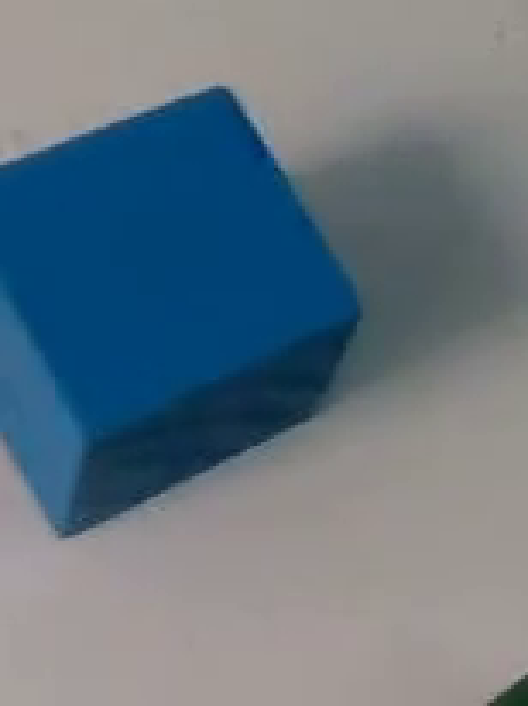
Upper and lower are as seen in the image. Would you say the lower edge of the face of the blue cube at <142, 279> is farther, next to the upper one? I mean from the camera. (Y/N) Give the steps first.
Normal (right, down, forward): x=0.10, y=-0.44, z=-0.90
Result: N
